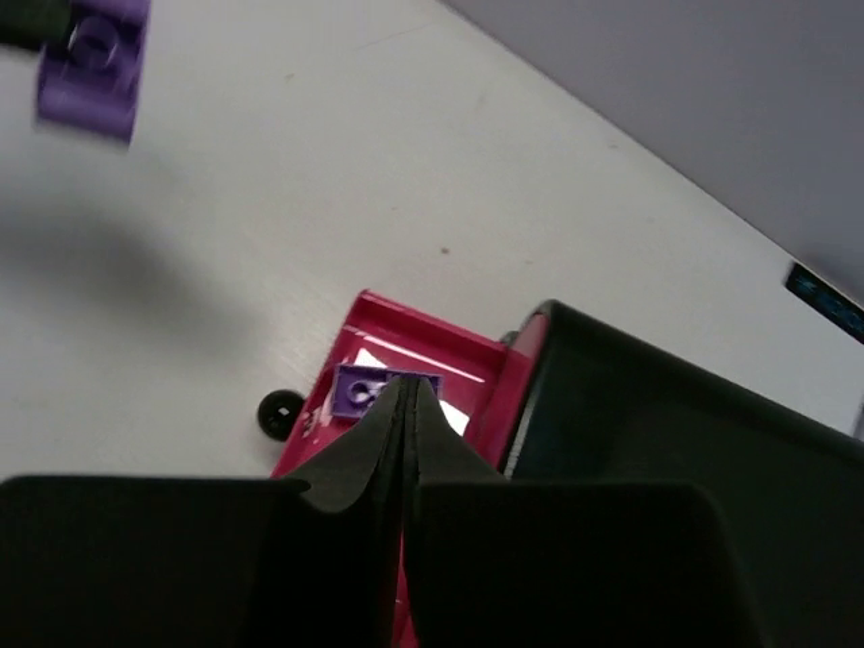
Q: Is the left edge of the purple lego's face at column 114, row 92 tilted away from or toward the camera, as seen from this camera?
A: Toward
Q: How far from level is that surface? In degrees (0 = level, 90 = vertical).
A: 47°
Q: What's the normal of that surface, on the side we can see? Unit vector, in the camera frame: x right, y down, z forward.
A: [0.67, 0.28, -0.68]
